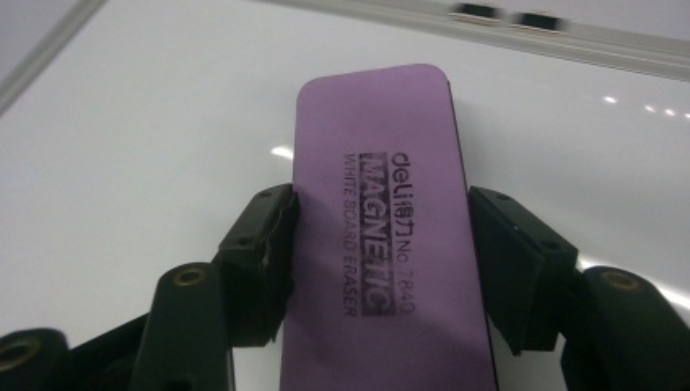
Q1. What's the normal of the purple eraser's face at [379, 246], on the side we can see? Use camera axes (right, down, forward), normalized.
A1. (-0.16, -0.34, -0.93)

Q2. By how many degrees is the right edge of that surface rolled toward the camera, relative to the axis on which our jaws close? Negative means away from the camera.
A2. 10

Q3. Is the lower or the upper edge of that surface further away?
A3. upper

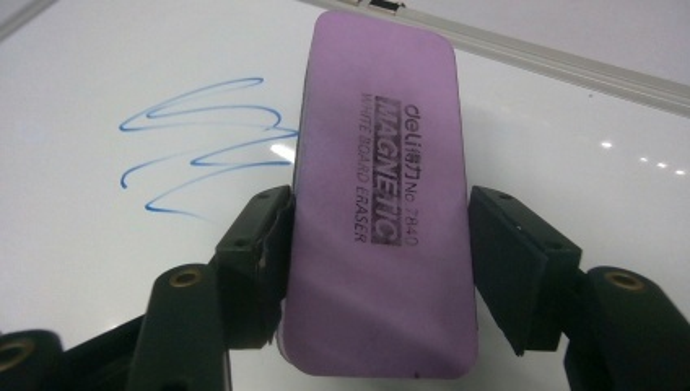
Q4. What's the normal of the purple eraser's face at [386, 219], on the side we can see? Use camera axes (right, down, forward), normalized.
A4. (0.13, -0.32, -0.94)

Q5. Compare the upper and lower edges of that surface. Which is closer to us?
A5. lower

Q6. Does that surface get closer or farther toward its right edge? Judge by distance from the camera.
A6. farther

